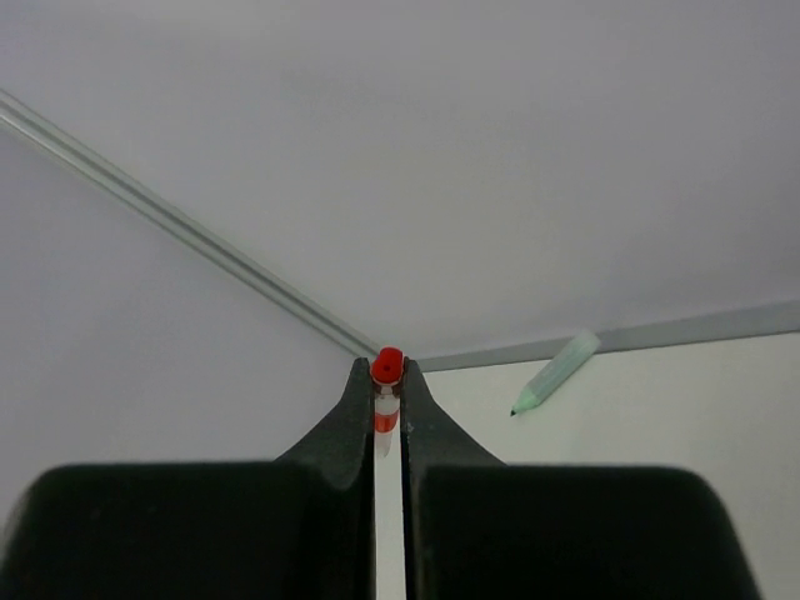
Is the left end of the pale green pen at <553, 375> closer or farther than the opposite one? farther
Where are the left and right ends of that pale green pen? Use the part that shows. <511, 415> and <595, 335>
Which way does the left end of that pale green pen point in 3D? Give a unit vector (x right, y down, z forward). (-0.62, 0.73, 0.29)
